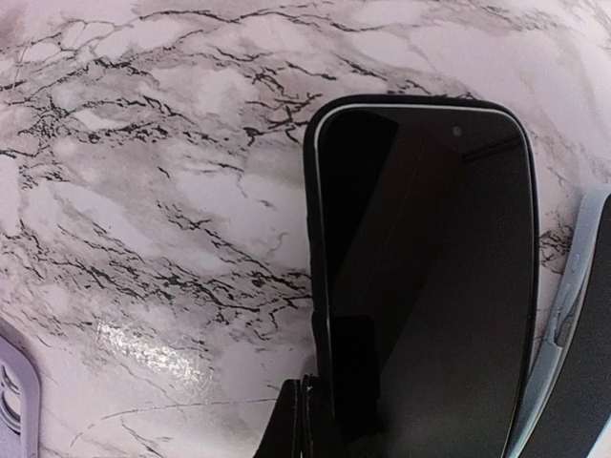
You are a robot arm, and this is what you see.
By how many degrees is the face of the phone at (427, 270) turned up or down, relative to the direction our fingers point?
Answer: Up by 25 degrees.
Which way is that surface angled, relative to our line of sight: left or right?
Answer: Right.
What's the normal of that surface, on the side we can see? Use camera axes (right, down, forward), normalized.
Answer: x=0.09, y=0.01, z=-1.00
